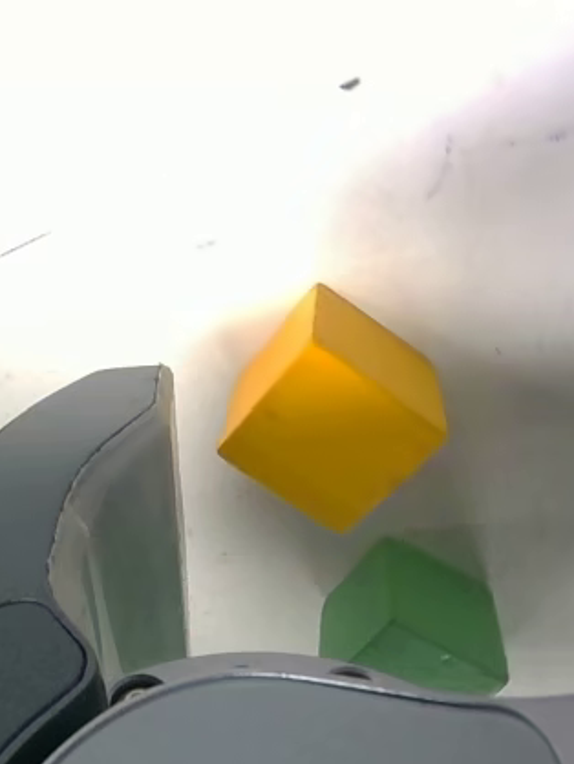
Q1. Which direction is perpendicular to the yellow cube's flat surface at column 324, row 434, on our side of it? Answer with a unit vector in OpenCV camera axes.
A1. (-0.10, 0.45, -0.89)

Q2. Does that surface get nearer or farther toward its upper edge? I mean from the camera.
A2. Nearer

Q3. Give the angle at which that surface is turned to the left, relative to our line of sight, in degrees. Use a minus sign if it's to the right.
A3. 4

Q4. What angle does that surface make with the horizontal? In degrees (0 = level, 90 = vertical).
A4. 1°

